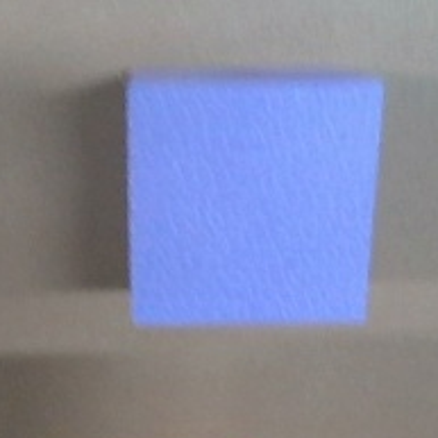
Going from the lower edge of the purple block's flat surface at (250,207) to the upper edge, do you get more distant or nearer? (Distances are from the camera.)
Nearer.
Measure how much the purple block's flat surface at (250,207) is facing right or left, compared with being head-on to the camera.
5 deg right.
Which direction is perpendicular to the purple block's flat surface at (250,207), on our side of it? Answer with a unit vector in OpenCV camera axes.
(0.06, 0.23, -0.97)
